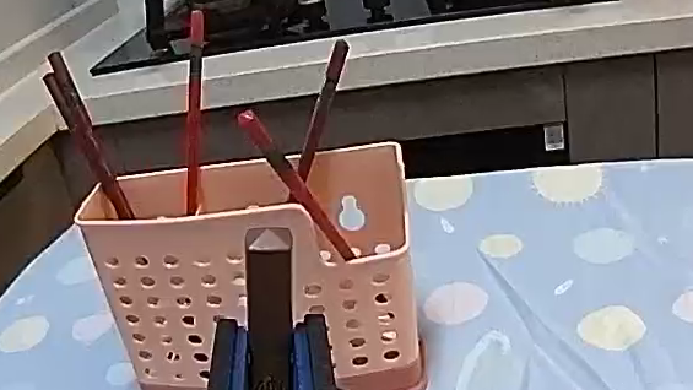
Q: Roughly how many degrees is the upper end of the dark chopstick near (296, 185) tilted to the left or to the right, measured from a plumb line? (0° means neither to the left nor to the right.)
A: 18 degrees to the left
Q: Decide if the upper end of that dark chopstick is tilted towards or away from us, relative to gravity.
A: Towards us
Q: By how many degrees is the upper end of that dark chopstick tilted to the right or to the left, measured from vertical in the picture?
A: 37 degrees to the left
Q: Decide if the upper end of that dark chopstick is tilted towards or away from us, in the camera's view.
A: Towards us
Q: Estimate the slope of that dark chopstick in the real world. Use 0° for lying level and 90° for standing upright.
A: 62 degrees
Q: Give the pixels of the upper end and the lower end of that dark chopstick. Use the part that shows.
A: (240, 111) and (352, 259)
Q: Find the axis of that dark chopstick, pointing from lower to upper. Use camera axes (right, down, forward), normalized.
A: (-0.37, -0.55, -0.75)
